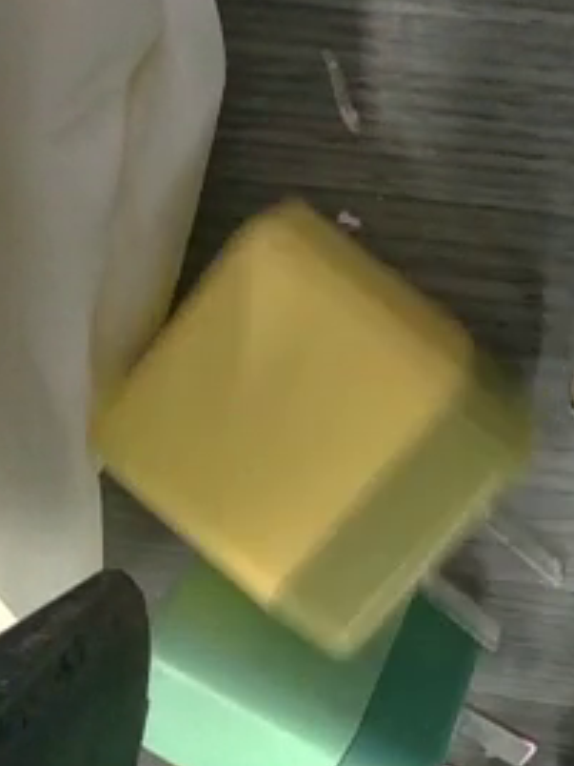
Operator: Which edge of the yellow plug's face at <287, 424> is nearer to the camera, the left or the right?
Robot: the right edge
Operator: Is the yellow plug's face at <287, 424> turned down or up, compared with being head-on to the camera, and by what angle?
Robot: 0 degrees
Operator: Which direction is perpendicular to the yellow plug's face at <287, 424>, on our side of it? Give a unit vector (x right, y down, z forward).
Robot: (-0.27, -0.03, -0.96)
